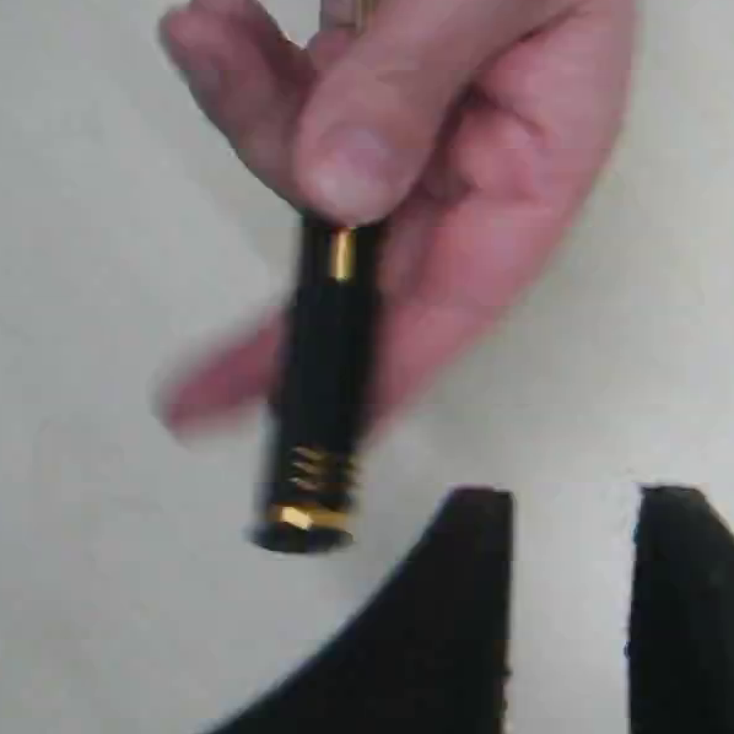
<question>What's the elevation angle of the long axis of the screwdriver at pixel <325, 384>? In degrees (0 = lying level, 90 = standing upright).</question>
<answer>0 degrees</answer>
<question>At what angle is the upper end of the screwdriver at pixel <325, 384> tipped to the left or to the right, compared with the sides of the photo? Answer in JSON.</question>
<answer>{"direction": "right", "degrees": 8}</answer>
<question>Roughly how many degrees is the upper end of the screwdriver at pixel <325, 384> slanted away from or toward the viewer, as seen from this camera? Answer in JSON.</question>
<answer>{"direction": "away", "degrees": 13}</answer>
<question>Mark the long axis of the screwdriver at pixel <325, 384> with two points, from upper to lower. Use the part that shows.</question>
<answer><348, 217> and <301, 555></answer>
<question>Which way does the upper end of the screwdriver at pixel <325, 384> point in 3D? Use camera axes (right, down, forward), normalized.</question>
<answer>x=0.12, y=-0.96, z=0.25</answer>
